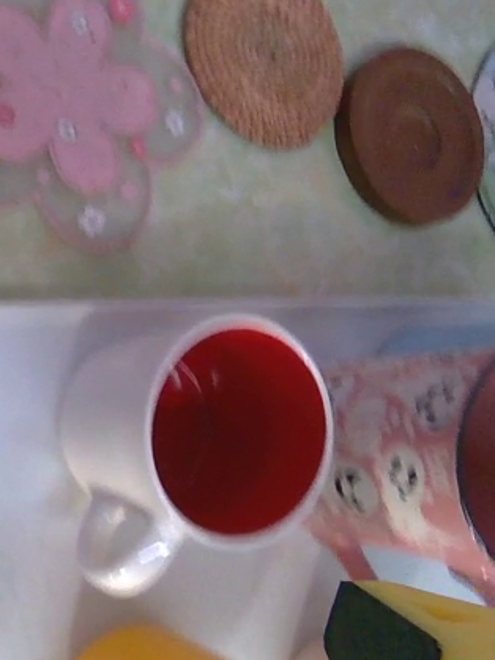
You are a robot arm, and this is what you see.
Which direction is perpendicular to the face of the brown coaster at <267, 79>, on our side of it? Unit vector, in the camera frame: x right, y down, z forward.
(0.63, -0.11, -0.77)
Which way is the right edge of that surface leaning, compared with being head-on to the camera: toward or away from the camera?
Away
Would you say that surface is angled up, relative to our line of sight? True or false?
True
